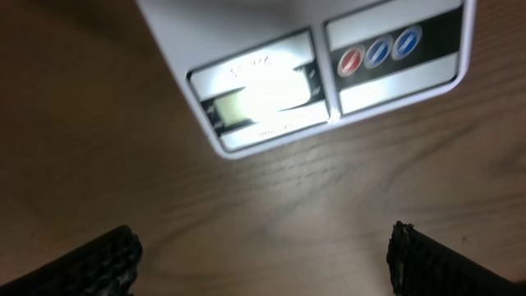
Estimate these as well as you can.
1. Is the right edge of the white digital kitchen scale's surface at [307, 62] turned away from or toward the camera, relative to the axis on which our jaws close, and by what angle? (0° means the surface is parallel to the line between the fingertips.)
4 degrees away
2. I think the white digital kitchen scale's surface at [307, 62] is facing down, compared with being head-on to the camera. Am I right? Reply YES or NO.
YES
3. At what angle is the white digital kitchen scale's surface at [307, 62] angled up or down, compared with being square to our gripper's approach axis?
8 degrees down
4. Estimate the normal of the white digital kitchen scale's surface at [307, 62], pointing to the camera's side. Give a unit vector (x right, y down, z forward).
(0.05, 0.56, -0.83)
